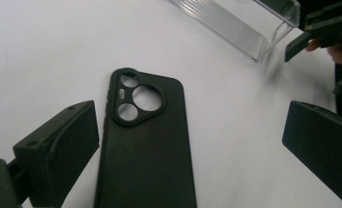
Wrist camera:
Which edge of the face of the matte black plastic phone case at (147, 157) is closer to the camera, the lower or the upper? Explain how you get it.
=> Normal (right, down, forward): [0.34, -0.48, -0.81]
Result: the lower edge
